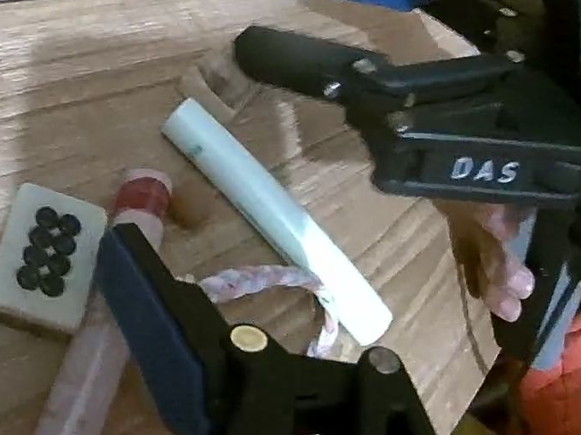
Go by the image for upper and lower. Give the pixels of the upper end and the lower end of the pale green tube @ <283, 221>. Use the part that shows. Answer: <174, 111> and <381, 336>
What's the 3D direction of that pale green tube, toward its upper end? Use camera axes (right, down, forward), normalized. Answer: [-0.70, -0.69, -0.19]
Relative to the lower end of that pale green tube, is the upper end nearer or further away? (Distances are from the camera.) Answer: Nearer.
